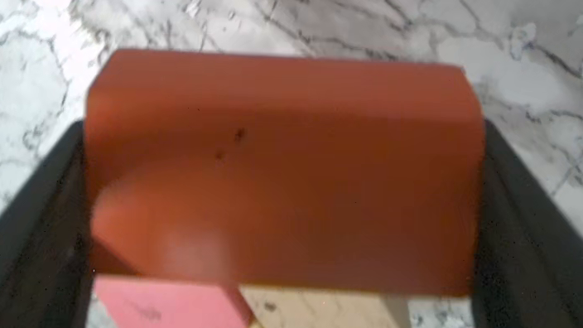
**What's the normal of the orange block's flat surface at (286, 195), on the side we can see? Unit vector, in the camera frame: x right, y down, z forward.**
[-0.04, 0.56, -0.83]

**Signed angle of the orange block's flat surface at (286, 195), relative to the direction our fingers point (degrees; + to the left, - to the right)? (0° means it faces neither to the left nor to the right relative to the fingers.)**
3

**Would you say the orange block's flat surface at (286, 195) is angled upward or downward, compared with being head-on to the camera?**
downward

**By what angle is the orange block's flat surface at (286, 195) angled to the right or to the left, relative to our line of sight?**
to the left by 3 degrees

